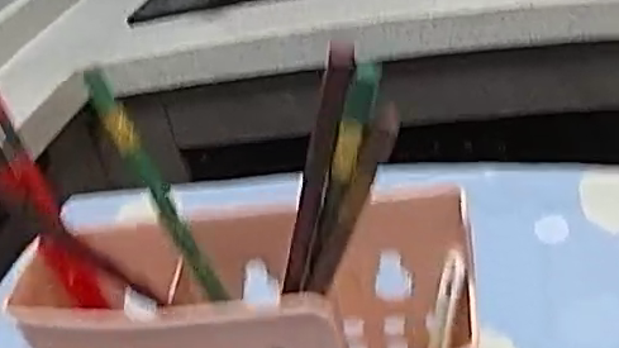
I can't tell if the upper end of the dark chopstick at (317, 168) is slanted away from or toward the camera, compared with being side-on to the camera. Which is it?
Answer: Toward the camera
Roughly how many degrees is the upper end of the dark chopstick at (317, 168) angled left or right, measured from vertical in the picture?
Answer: 12° right
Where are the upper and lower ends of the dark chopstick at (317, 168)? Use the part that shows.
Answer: (344, 42) and (291, 294)
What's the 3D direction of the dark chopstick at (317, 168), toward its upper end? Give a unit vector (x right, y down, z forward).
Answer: x=0.16, y=-0.78, z=-0.61
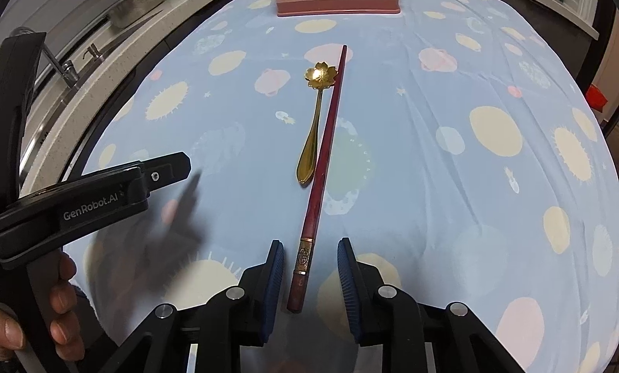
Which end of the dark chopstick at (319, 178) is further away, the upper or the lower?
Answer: The upper end
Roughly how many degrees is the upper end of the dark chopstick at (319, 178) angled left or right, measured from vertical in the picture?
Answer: 11° right
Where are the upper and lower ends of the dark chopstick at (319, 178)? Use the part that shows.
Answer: (345, 45) and (292, 312)
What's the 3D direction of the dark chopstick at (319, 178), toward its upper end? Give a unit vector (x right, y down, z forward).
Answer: x=0.19, y=-0.87, z=0.45
